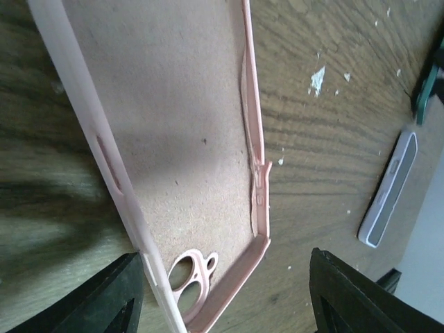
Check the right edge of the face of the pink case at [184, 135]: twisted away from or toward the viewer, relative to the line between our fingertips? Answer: away
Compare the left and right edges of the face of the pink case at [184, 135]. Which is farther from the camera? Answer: right
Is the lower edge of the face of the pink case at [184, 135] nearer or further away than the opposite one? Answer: further away
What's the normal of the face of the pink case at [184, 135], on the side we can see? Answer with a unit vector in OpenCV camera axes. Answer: x=0.68, y=0.25, z=-0.69
